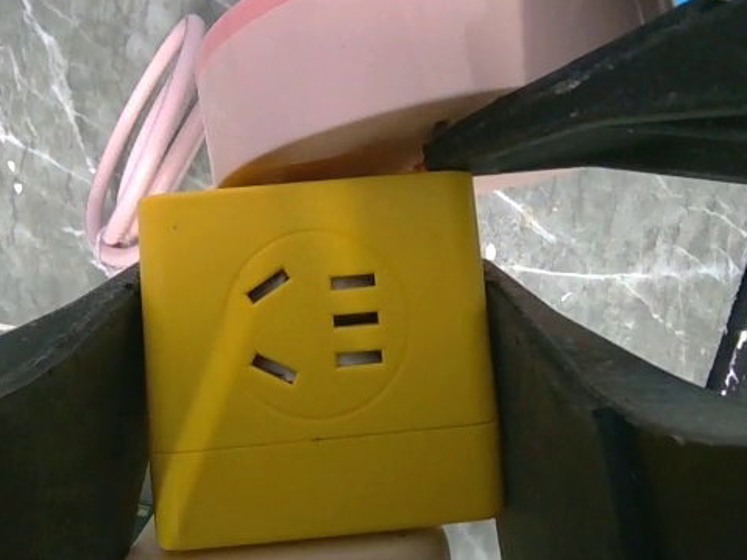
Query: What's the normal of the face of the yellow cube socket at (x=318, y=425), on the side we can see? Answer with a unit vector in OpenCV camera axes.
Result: (0.07, 0.00, -1.00)
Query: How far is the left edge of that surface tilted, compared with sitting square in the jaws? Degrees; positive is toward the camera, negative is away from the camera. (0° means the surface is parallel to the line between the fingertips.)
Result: 2
